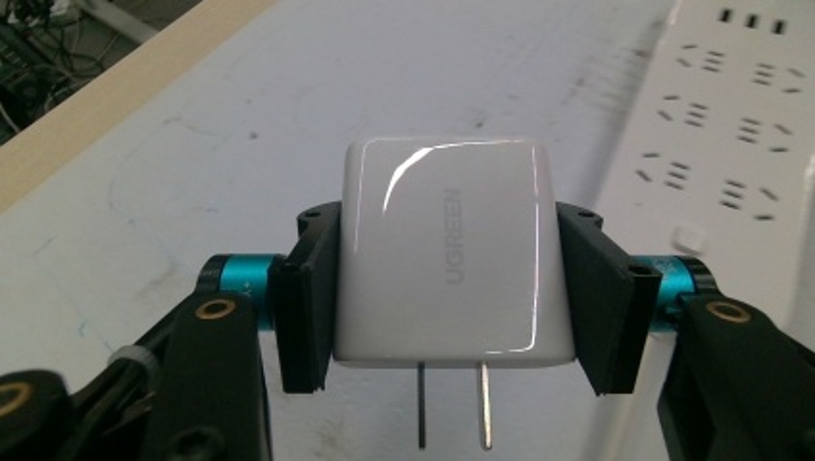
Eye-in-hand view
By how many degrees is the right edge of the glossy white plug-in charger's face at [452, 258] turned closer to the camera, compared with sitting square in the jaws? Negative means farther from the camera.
3
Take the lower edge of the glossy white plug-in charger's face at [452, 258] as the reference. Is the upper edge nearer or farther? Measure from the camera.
Farther.
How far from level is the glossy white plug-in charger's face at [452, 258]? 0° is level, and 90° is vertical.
11°.
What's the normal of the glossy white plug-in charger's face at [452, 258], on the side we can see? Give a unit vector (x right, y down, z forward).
x=-0.05, y=-0.29, z=-0.96
